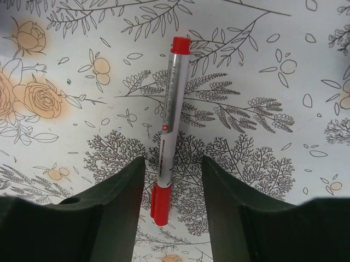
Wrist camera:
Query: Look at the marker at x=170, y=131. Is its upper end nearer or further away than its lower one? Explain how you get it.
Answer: Ends: upper x=181, y=37; lower x=158, y=225
Axis, lower to upper (right, down, forward): (0.11, -0.88, -0.47)
Result: Nearer.
